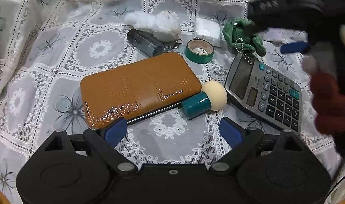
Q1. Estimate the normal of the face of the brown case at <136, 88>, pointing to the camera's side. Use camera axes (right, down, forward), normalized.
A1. (0.12, -0.49, -0.87)

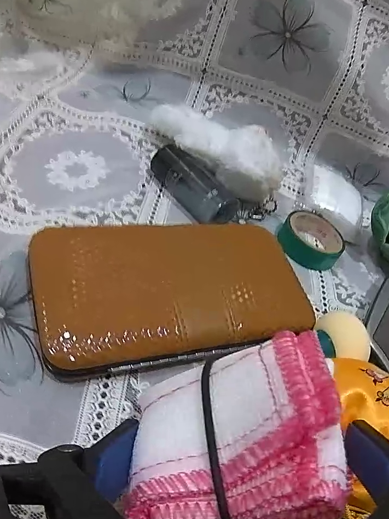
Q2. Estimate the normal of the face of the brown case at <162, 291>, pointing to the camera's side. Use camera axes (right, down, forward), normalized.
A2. (0.33, -0.61, -0.72)

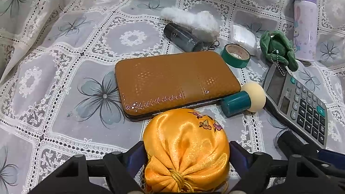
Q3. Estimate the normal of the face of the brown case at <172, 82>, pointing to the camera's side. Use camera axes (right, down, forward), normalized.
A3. (0.17, -0.56, -0.81)

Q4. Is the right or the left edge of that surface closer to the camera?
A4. Left

